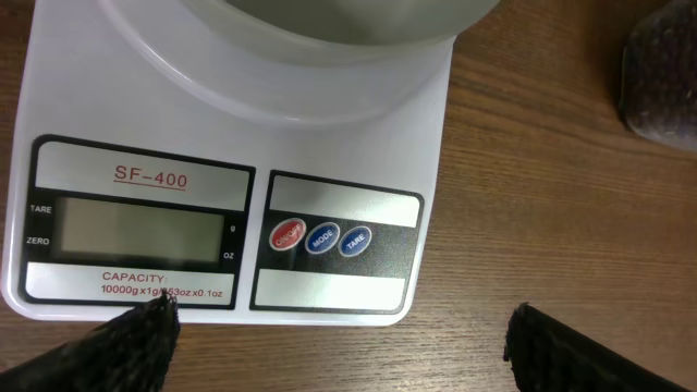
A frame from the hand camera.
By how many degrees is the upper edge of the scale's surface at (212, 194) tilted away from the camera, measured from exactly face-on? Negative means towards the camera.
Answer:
-6
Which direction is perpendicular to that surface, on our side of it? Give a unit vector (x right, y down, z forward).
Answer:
(0.32, 0.11, -0.94)
